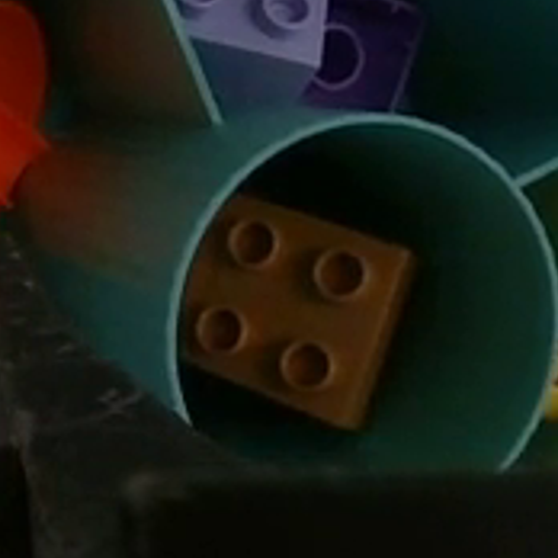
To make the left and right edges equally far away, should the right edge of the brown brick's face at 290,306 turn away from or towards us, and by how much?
turn it 12 degrees away from us

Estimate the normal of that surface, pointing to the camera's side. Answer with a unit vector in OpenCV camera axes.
(-0.22, -0.12, -0.97)

